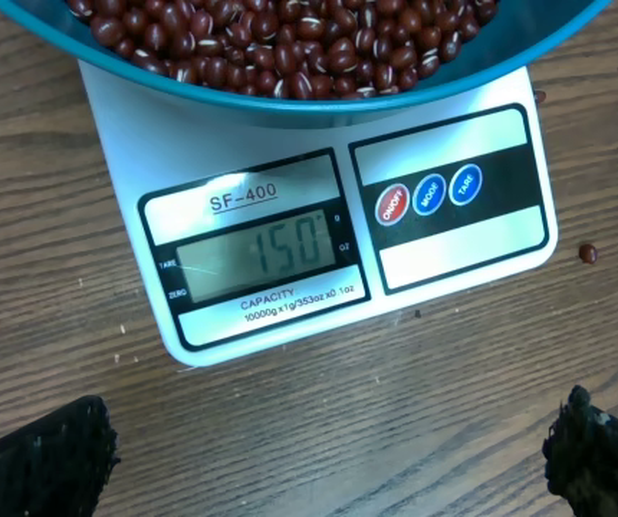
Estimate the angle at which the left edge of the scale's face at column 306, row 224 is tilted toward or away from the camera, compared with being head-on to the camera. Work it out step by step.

Normal (right, down, forward): [0.09, 0.10, -0.99]
Result: 5 degrees toward

